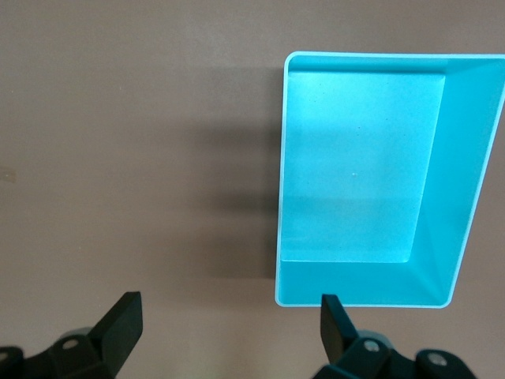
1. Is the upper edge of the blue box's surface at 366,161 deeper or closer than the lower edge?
Closer.
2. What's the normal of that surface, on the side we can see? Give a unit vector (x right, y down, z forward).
(-0.01, 0.31, -0.95)
